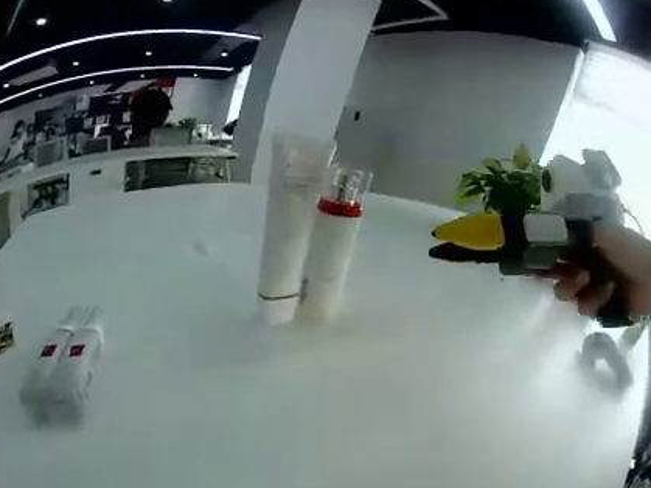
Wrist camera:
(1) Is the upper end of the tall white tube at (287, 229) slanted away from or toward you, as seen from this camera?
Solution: toward
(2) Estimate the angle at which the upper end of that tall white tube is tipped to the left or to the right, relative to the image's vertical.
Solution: right by 11 deg
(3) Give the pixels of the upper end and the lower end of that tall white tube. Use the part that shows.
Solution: (308, 136) and (272, 324)
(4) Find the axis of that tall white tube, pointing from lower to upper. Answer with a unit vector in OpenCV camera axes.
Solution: x=0.21, y=-0.93, z=-0.29
